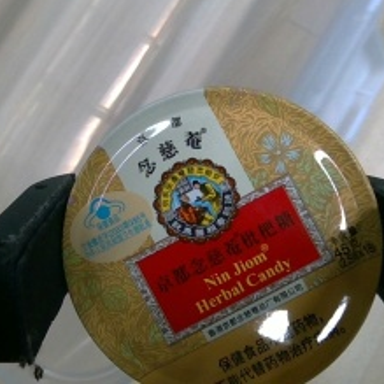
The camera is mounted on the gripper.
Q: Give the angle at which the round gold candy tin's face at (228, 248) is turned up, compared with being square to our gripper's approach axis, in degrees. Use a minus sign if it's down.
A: 18
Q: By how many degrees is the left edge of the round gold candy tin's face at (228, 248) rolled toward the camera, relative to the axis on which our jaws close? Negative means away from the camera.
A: -2
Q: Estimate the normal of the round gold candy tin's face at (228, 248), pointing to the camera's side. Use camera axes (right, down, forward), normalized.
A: (0.00, 0.03, -1.00)
